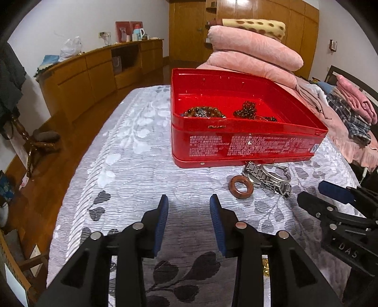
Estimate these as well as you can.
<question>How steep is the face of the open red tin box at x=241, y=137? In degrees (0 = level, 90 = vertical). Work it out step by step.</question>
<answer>Normal (right, down, forward): x=0.09, y=0.70, z=-0.71
Up: x=0.04, y=-0.71, z=-0.71
Result: 90 deg</answer>
